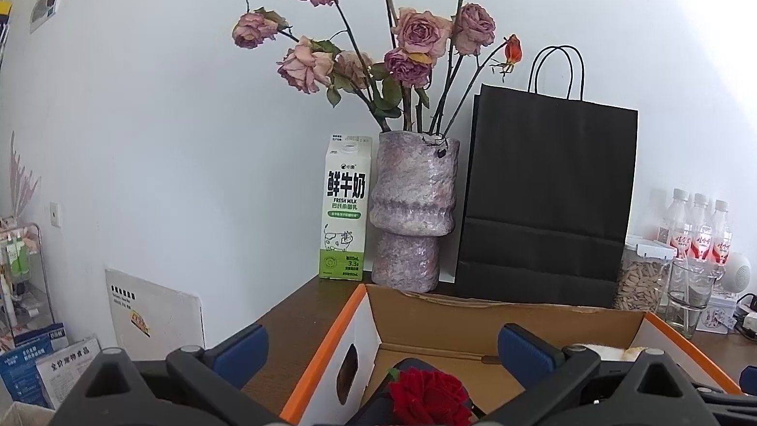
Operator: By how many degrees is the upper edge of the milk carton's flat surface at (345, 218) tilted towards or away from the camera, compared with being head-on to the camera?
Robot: 8 degrees towards
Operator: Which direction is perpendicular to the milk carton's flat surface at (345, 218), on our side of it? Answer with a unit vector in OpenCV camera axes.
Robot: (0.02, 0.12, -0.99)
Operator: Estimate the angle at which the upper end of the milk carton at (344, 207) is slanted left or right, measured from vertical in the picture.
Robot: 1 degree right
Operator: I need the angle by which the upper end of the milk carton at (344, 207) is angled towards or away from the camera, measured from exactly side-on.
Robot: 6 degrees towards
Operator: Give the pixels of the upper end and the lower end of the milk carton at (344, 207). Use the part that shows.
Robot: (346, 135) and (343, 279)
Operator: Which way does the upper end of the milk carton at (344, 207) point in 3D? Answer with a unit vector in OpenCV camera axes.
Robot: (0.04, -0.99, -0.11)
